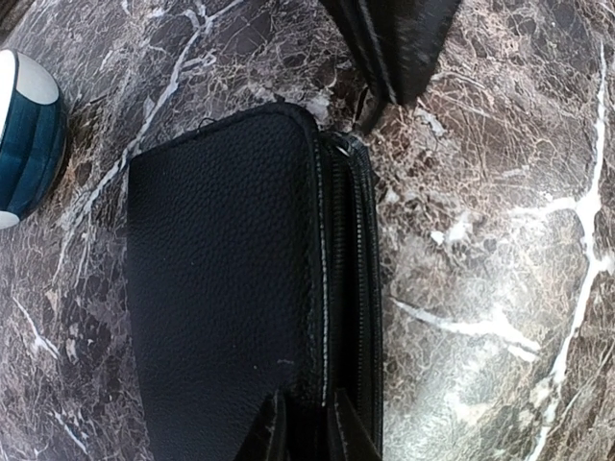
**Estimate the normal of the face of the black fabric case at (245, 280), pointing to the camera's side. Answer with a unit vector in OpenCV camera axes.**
(-0.45, -0.05, -0.89)

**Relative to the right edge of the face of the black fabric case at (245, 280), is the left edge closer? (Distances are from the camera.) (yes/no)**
no

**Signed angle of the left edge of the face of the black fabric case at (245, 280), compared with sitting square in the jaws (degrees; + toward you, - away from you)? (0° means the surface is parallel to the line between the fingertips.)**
-27

